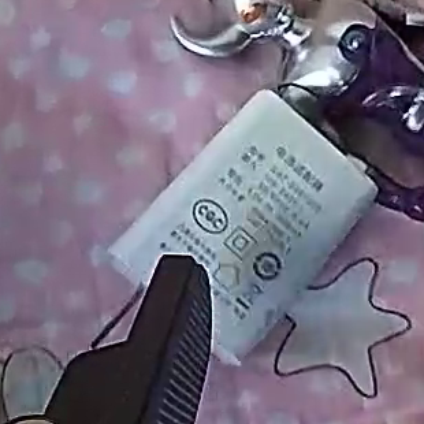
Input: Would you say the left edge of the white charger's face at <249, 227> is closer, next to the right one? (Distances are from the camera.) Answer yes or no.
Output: Yes.
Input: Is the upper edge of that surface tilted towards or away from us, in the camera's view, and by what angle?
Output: 7° away.
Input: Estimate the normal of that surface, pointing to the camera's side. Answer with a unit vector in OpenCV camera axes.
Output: x=0.16, y=-0.13, z=-0.98
